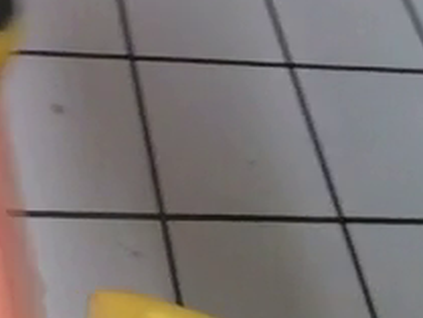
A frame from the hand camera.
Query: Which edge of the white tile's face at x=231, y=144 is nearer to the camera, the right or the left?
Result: the left edge
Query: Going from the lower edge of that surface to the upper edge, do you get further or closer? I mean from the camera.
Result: further
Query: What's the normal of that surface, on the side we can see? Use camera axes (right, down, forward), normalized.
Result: [0.38, -0.47, -0.79]
